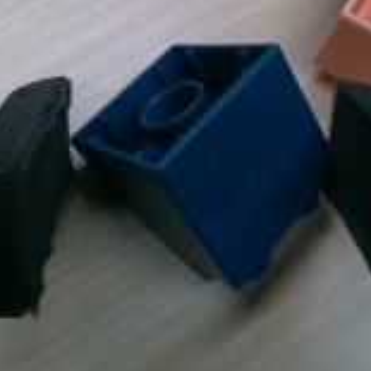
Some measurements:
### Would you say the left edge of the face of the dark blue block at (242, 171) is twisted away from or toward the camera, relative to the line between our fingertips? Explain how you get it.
Normal (right, down, forward): (0.61, 0.25, -0.75)
Line between the fingertips: (1.00, 0.00, 0.06)
Result: Toward.

